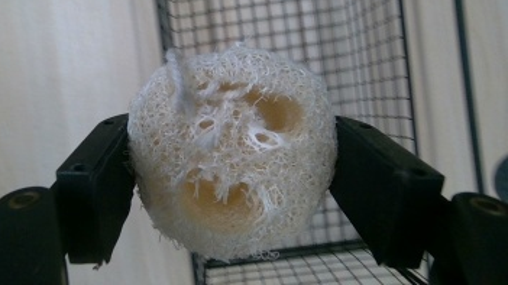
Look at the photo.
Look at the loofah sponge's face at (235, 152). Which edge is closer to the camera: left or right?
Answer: Left.
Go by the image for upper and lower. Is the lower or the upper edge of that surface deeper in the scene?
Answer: Lower.
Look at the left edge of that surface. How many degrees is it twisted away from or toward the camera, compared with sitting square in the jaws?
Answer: Toward by 2°.
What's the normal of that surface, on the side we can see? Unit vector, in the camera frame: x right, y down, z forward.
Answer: x=0.20, y=0.24, z=-0.95
